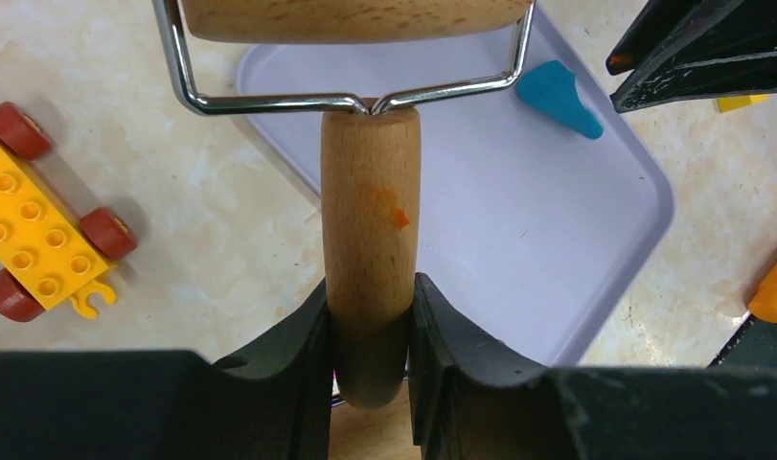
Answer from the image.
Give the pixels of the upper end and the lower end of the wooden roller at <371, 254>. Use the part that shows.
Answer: <371, 107> and <370, 407>
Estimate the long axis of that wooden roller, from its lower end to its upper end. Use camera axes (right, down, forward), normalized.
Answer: x=0.02, y=-0.91, z=-0.41
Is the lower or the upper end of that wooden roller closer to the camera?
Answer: Upper.
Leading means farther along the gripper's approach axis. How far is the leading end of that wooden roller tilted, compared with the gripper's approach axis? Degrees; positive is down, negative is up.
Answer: -64
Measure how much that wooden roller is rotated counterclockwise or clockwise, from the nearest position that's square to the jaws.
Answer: 0 degrees.
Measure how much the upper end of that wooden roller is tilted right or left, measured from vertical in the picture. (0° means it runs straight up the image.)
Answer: 0 degrees.
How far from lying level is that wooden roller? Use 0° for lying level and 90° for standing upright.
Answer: 26 degrees.
